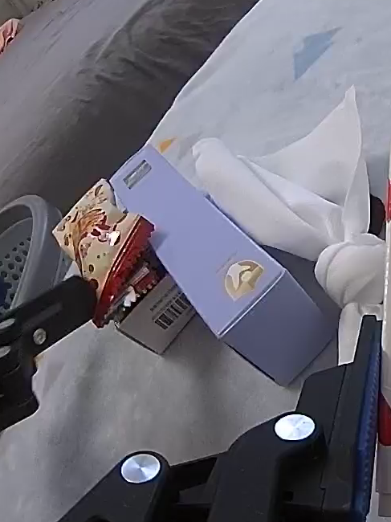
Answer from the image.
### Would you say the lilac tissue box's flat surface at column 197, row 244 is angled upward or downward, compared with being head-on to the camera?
upward

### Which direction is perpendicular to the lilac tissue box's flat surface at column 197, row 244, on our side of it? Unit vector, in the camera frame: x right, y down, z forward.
(-0.60, -0.54, -0.59)

